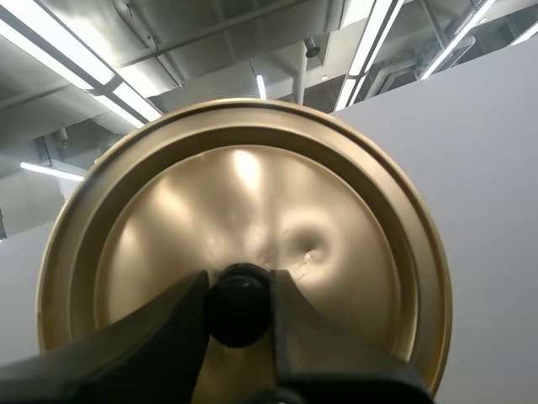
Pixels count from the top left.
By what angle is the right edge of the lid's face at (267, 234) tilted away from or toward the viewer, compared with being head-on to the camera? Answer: 1 deg toward
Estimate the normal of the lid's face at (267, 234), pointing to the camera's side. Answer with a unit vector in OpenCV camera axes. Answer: [-0.02, -0.11, -0.99]
